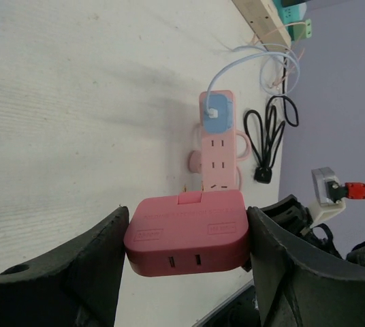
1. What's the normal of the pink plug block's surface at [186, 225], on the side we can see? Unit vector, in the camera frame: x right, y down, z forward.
x=-0.14, y=-0.88, z=-0.45
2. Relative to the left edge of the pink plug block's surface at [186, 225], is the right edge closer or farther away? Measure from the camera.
Closer
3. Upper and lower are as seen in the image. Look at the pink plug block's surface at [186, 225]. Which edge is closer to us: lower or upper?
The lower edge
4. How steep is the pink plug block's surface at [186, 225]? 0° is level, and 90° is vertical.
83 degrees
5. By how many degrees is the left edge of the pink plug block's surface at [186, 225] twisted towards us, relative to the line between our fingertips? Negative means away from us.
-6
